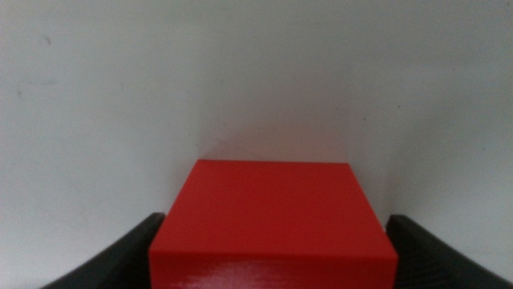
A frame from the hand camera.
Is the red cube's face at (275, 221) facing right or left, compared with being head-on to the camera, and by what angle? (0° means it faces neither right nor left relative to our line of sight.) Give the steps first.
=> Normal (right, down, forward): [0.02, -0.92, -0.40]
Result: right by 4 deg
